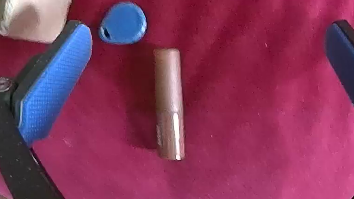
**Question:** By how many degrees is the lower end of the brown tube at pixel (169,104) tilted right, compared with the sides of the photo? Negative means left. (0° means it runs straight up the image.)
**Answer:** 2

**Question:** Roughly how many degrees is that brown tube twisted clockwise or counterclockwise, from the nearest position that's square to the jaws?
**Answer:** 3° counterclockwise.

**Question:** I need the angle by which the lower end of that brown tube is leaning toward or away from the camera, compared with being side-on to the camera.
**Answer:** 9° away.

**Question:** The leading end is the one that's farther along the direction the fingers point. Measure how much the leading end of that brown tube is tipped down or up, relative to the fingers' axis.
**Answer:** 50° up.

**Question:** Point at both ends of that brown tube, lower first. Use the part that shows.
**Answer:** (172,160) and (167,48)

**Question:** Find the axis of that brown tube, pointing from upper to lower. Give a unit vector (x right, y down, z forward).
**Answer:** x=0.02, y=0.99, z=0.13

